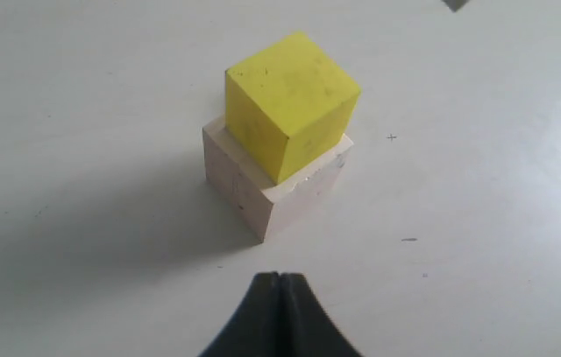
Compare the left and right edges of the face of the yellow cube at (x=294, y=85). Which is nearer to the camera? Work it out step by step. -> Normal (right, down, forward): x=0.11, y=-0.45, z=-0.89
Result: Left.
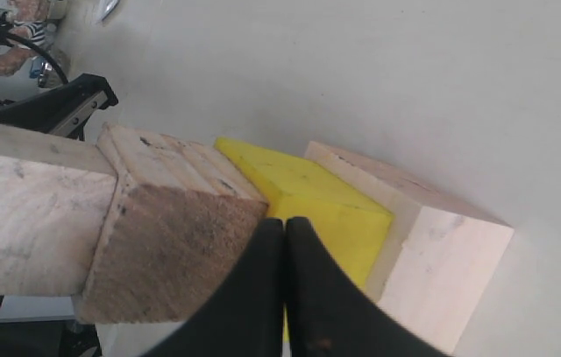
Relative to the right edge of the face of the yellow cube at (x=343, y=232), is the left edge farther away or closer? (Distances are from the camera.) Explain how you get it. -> Normal (right, down, forward): x=0.49, y=0.34, z=-0.80
Result: Closer.
